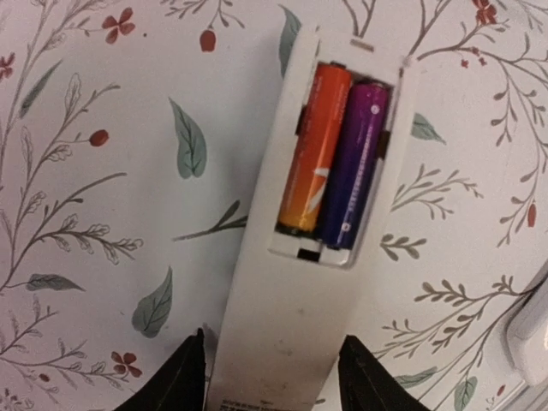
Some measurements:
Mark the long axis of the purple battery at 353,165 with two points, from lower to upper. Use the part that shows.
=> 332,247 and 370,82
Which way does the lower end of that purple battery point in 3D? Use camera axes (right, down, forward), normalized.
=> (-0.22, 0.96, 0.15)
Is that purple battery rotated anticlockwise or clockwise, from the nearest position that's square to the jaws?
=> Clockwise
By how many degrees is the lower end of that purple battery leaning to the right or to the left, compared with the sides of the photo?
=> Left by 13°
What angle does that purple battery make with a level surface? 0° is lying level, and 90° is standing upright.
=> 1°
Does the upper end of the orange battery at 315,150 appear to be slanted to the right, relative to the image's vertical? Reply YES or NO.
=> YES
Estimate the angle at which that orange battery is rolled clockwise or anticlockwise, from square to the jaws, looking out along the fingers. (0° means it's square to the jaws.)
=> Clockwise by 15°
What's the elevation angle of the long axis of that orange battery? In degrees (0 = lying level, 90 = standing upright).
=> 1°
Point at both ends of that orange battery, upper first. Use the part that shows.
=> 336,66 and 292,234
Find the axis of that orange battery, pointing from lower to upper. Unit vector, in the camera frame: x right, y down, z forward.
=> (0.25, -0.96, -0.15)
